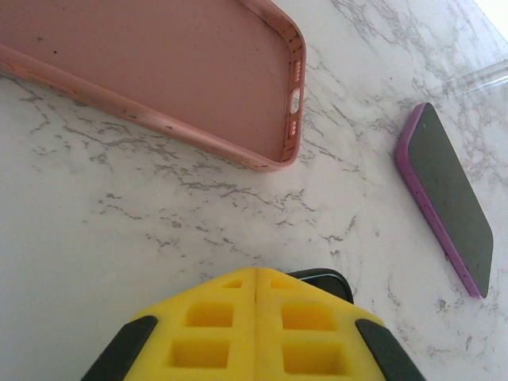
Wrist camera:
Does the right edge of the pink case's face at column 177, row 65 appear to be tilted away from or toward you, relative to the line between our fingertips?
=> away from me
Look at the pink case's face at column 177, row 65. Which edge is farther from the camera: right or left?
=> the right edge
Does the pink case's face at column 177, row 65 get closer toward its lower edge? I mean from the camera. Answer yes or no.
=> yes
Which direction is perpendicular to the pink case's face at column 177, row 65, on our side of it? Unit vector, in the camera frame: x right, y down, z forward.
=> x=0.62, y=-0.16, z=-0.77
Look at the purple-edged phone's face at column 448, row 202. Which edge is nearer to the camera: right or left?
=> the left edge
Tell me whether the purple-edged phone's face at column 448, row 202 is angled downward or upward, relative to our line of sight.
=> upward
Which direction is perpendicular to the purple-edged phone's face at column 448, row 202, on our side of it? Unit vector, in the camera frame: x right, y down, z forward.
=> x=0.61, y=-0.14, z=-0.78
